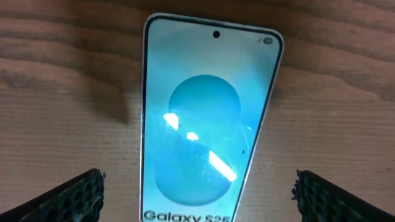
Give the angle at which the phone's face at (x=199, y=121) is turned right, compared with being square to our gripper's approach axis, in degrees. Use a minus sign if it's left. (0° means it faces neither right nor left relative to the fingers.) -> 1
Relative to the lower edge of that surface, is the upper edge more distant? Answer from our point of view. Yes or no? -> No.
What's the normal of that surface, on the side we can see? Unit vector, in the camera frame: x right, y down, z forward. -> [0.01, 0.38, -0.92]
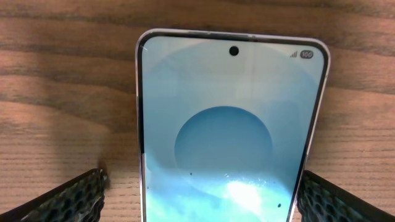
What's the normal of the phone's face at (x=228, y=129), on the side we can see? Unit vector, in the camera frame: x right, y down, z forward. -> [-0.01, 0.27, -0.96]
